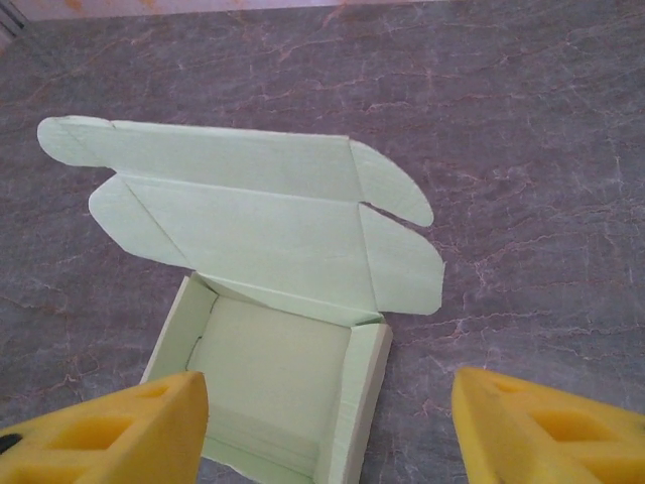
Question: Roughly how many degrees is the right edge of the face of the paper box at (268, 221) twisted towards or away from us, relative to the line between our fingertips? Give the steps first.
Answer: Normal (right, down, forward): x=-0.30, y=0.80, z=-0.53
Line between the fingertips: x=1.00, y=0.00, z=-0.01
Result: 17° towards

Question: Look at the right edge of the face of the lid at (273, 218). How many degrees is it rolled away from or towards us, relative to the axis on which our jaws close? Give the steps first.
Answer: Normal (right, down, forward): x=-0.31, y=0.79, z=-0.53
Line between the fingertips: x=1.00, y=0.00, z=-0.01
Result: 17° towards

